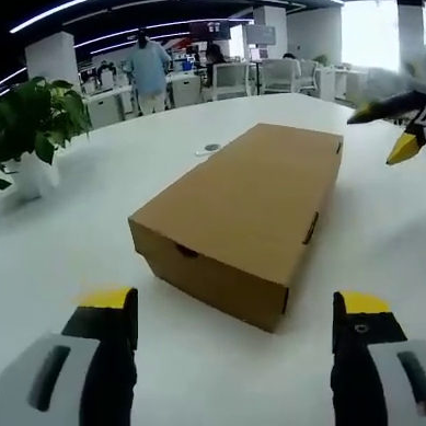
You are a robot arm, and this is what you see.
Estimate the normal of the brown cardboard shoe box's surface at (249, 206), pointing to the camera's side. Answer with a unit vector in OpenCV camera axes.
(-0.12, -0.77, -0.62)
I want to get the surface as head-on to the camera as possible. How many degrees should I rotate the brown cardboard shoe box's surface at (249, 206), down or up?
turn it down by 52 deg
